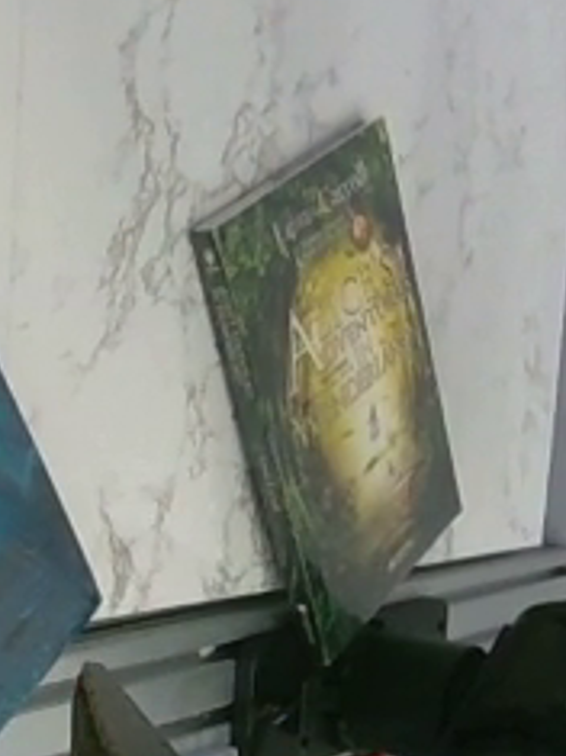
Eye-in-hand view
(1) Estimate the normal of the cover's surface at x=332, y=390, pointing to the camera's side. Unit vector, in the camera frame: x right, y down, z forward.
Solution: x=0.83, y=0.00, z=-0.56
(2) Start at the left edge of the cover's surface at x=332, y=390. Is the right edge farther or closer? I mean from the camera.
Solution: Farther
